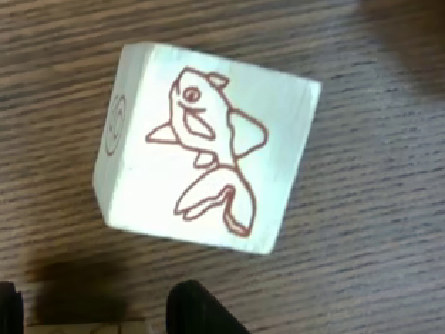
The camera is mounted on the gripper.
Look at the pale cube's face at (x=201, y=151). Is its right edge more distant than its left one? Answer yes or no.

yes

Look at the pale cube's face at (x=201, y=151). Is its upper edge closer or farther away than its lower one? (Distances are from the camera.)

closer

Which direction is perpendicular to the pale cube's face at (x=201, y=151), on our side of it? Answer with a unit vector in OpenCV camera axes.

[0.35, 0.23, -0.91]

